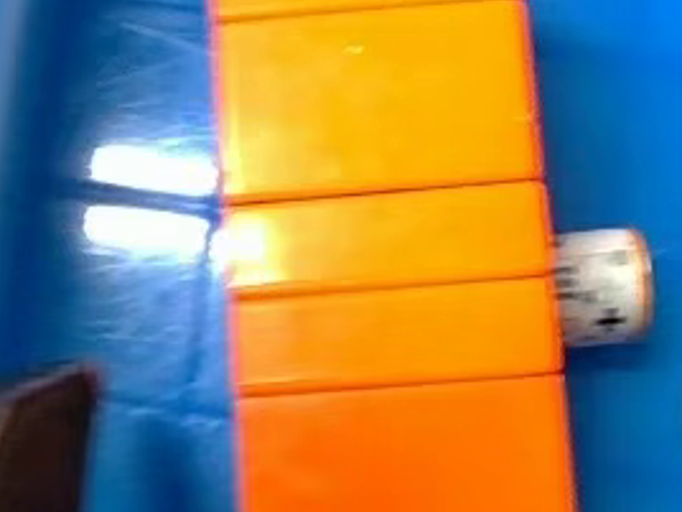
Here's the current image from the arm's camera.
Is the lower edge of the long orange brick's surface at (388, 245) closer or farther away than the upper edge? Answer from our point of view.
Closer.
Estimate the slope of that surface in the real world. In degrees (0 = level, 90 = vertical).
3 degrees.
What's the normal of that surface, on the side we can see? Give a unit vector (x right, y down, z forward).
[-0.04, -0.26, -0.97]
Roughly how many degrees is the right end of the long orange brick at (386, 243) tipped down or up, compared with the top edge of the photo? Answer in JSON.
{"direction": "up", "degrees": 5}
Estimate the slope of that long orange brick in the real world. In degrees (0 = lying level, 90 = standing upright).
3 degrees.
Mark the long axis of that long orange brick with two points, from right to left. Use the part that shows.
(551, 230) and (224, 256)
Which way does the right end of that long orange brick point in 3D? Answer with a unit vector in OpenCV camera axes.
[1.00, -0.08, -0.02]
